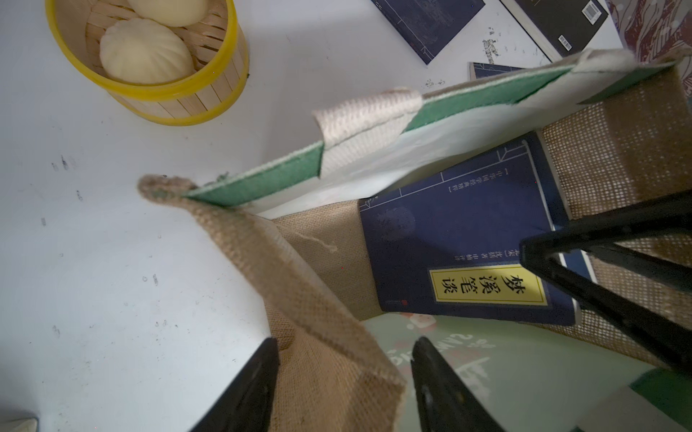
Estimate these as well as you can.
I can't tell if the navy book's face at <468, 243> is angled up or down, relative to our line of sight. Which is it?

Down

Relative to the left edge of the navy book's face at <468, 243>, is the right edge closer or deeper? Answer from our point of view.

Closer

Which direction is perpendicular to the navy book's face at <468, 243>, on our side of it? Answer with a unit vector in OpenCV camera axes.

[-0.72, 0.11, -0.68]

